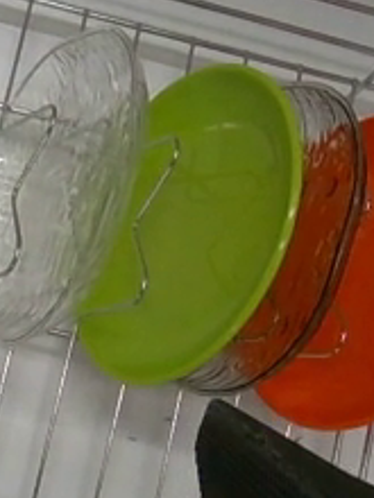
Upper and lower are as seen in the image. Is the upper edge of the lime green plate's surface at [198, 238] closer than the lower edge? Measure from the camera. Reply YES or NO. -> NO
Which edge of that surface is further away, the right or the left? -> left
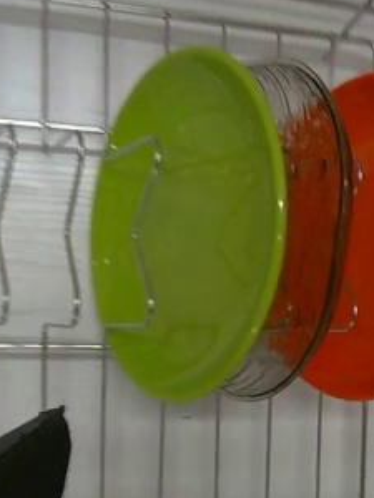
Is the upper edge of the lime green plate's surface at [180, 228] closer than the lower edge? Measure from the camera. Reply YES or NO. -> NO
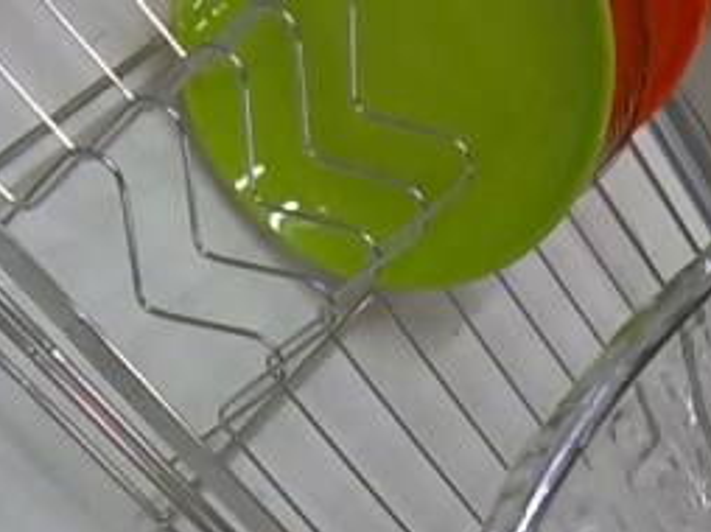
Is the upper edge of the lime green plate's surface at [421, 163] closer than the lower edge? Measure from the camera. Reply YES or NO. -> YES
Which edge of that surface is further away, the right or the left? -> left
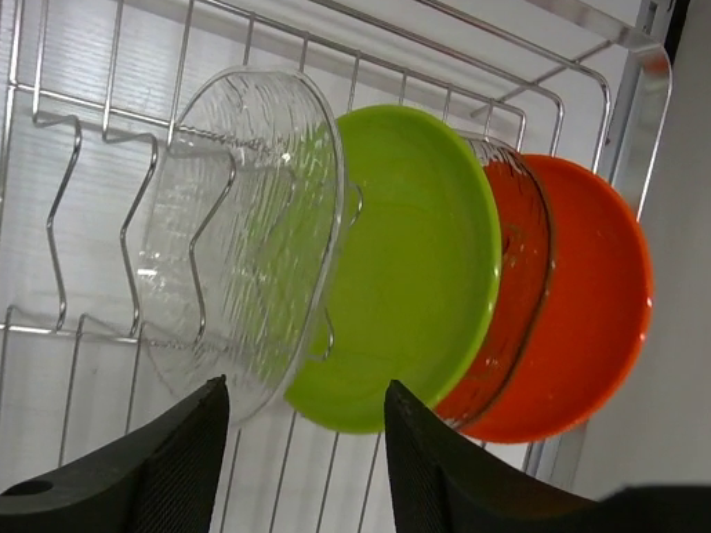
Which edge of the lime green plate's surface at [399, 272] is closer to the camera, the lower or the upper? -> lower
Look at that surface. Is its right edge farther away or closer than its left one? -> closer
